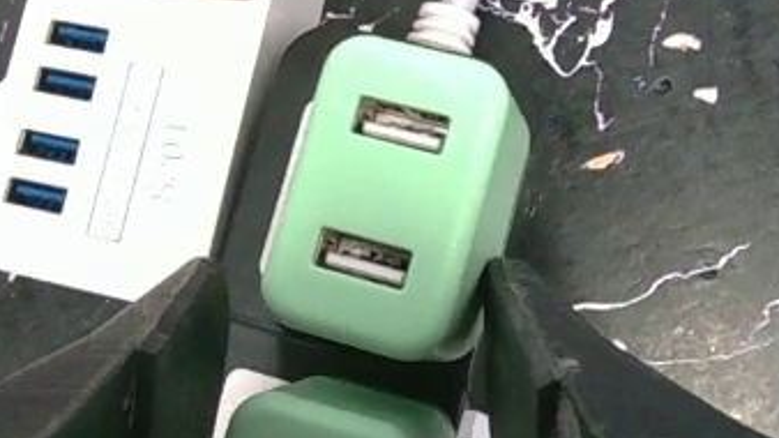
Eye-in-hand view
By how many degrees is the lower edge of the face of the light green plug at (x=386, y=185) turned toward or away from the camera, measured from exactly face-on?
10 deg toward the camera
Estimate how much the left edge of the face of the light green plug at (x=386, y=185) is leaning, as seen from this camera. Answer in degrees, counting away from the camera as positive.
7
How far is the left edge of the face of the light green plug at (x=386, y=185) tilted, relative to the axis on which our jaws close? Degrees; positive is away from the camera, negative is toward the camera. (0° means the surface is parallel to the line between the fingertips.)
7
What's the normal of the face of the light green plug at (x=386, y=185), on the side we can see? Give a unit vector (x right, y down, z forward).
(-0.11, -0.13, -0.98)
